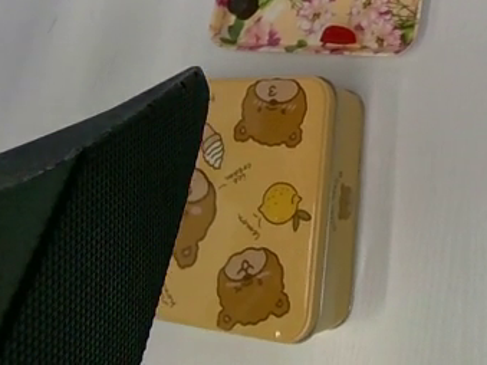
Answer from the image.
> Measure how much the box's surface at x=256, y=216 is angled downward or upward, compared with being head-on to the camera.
Upward by 2 deg
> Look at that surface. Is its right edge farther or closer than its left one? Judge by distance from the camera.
Closer
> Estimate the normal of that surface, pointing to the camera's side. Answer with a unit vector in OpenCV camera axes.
(-0.59, -0.07, -0.80)
